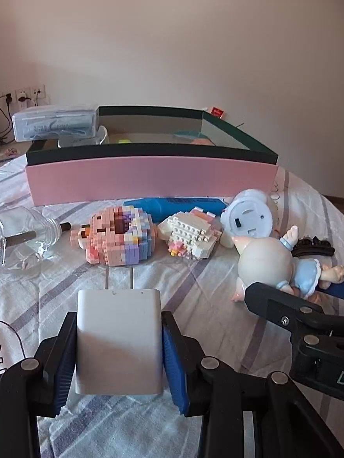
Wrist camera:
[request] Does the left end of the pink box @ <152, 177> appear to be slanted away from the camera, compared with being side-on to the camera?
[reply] No.
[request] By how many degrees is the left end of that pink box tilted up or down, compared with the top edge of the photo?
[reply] 2° down.
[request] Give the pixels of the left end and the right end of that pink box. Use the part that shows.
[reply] <28, 189> and <277, 179>
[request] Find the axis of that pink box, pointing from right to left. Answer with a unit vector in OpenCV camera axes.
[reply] (-0.96, 0.07, -0.28)
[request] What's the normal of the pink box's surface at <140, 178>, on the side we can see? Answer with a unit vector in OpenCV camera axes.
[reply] (0.26, 0.61, -0.75)
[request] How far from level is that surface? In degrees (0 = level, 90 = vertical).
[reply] 90°.
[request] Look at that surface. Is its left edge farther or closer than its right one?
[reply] Closer.
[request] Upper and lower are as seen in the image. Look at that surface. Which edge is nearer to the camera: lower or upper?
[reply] The upper edge.
